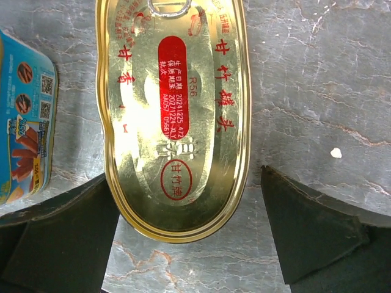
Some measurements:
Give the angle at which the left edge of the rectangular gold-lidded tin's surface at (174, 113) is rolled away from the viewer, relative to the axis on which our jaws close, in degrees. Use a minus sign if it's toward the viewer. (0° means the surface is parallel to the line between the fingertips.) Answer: 1
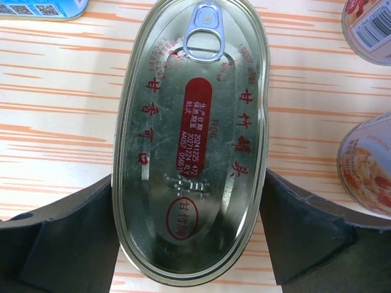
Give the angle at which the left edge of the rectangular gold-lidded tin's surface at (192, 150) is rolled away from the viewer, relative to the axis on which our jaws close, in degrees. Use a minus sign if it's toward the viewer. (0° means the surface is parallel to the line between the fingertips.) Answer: -2
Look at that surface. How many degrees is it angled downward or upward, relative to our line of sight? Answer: upward by 4°
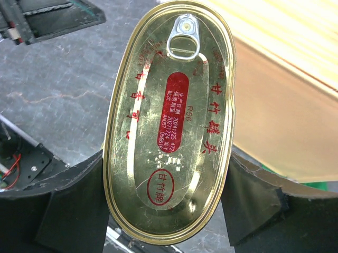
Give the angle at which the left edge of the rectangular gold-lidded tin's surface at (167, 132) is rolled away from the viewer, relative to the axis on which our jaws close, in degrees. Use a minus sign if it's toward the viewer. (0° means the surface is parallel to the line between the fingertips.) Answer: 1
